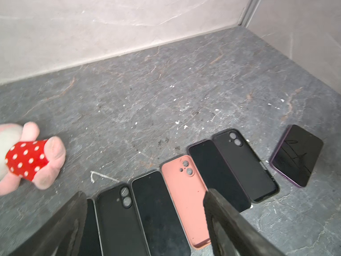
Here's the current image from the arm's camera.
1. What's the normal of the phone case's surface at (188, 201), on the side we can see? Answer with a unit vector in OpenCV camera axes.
[0.12, -0.48, -0.87]
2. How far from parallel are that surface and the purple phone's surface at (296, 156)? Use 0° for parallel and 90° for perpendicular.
1°.
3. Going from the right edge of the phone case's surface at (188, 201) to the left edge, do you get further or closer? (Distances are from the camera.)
Closer.
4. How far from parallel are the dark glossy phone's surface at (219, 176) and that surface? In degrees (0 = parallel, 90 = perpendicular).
1°.
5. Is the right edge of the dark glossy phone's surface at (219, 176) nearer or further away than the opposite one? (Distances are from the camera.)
Further away.
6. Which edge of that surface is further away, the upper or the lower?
The upper edge.
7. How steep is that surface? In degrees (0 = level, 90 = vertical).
2°.
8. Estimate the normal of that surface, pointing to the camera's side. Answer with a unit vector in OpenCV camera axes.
[0.14, -0.48, -0.87]
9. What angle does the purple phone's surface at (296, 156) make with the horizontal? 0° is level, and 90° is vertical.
1°.
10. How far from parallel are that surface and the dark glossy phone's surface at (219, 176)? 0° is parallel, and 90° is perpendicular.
1°.
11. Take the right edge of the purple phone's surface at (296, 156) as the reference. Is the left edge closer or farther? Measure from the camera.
Closer.
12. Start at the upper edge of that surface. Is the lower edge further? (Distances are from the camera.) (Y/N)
N
